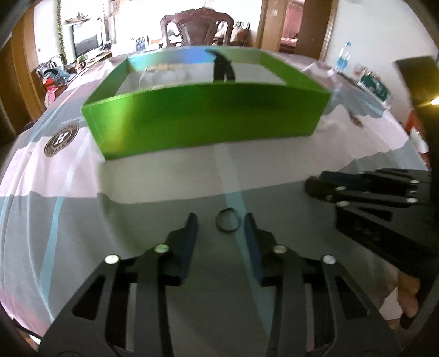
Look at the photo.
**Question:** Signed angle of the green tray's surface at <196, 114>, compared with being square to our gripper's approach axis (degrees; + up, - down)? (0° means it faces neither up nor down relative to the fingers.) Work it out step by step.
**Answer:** Normal (right, down, forward): [0.24, 0.80, -0.56]
Fingers: [-0.01, -0.29, 0.96]
Result: -38

